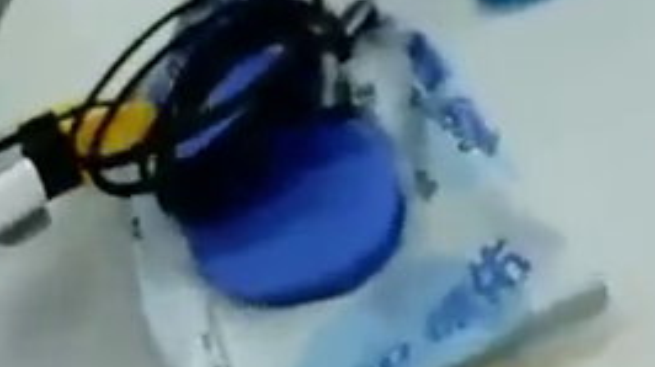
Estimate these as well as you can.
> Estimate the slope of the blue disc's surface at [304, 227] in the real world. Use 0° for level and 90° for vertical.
4 degrees.
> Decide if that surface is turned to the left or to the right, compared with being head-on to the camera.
To the left.
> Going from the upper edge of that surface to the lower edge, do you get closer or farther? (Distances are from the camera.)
Closer.
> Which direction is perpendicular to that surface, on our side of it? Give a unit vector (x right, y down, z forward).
(-0.50, -0.39, -0.77)
